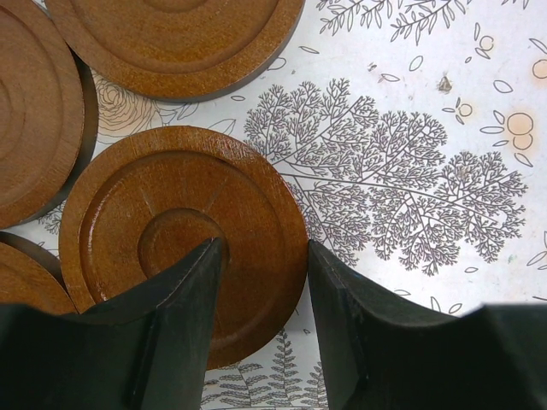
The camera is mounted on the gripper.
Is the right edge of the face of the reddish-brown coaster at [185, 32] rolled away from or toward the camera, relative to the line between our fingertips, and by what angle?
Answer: Toward the camera by 2°
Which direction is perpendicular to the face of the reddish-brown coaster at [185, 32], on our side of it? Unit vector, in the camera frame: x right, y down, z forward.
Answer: (-0.03, 0.03, -1.00)
